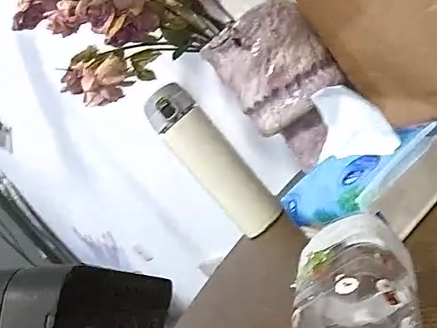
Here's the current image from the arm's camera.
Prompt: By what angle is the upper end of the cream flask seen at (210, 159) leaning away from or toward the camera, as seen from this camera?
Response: toward by 4 degrees

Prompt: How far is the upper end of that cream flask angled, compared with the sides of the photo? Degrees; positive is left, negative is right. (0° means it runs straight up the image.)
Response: 39

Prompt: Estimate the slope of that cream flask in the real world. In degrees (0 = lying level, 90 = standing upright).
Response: 89 degrees

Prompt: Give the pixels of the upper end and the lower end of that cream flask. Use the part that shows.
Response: (156, 90) and (267, 227)

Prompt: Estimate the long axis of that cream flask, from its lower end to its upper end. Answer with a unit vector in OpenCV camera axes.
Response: [-0.64, -0.76, -0.09]

